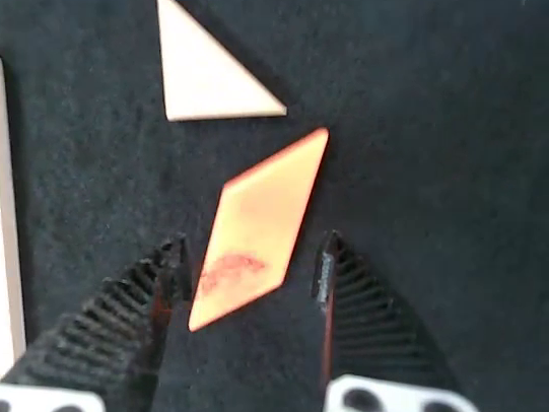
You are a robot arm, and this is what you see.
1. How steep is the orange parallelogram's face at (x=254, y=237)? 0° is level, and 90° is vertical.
1 degree
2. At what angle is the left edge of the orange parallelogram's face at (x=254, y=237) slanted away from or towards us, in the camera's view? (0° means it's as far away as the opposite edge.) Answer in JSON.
{"direction": "towards", "degrees": 1}
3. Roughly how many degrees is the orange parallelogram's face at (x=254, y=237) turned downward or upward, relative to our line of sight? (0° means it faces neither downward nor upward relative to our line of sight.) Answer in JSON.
{"direction": "down", "degrees": 18}
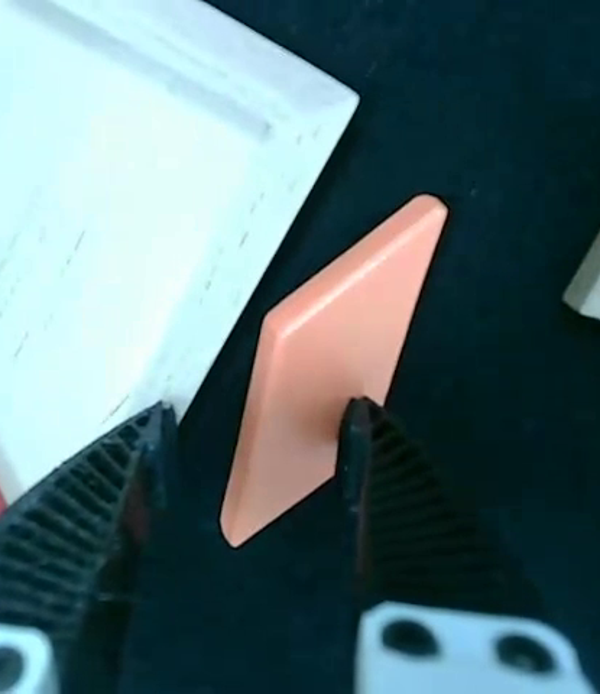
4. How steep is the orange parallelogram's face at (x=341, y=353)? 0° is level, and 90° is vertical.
15 degrees
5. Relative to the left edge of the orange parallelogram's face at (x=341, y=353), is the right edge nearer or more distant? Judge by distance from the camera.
more distant
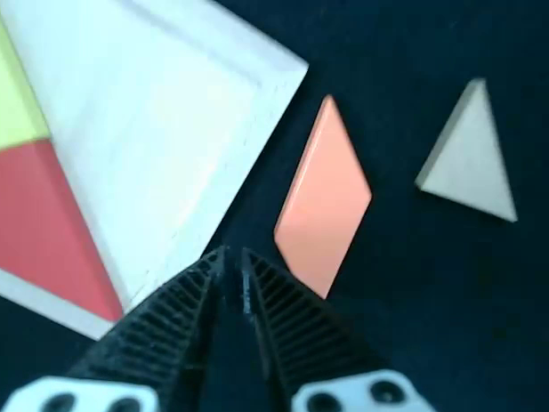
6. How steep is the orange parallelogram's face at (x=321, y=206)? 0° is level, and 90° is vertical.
1 degree
